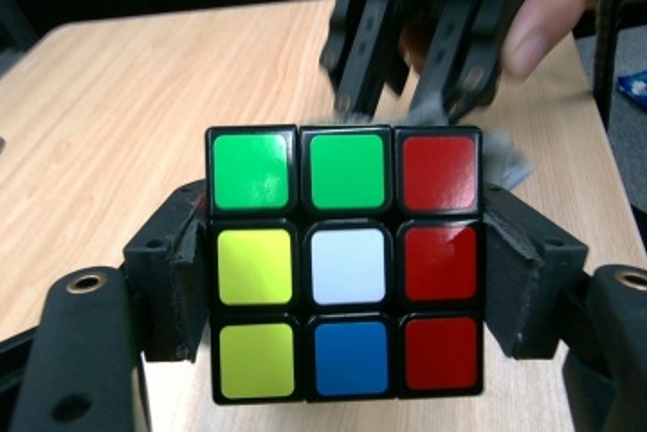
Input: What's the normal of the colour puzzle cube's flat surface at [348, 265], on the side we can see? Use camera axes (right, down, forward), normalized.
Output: (0.05, 0.02, -1.00)
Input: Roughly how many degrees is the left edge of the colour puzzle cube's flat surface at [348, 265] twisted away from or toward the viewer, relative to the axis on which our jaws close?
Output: Toward by 1 degree.
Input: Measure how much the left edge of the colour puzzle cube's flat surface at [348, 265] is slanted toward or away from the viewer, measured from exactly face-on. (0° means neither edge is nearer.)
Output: Toward by 6 degrees.
